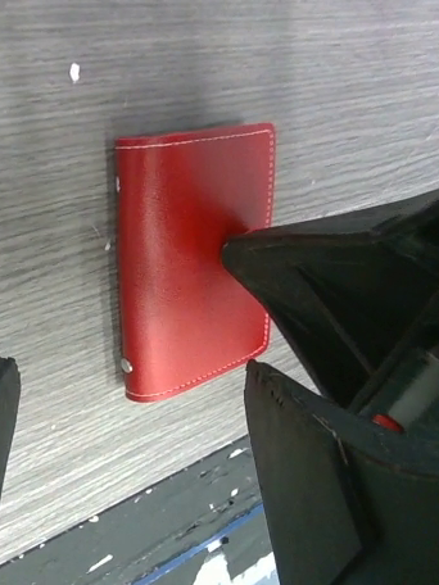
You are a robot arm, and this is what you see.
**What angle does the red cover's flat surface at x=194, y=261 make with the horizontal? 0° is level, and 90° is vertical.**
2 deg

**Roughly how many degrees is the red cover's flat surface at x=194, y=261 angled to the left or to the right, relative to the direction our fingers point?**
to the right by 33 deg

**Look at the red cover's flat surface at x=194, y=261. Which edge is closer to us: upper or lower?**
the upper edge

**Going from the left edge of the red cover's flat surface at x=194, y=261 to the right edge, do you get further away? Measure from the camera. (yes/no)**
yes

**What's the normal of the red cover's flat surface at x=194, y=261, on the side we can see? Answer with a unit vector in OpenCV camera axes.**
(0.62, 0.30, -0.72)

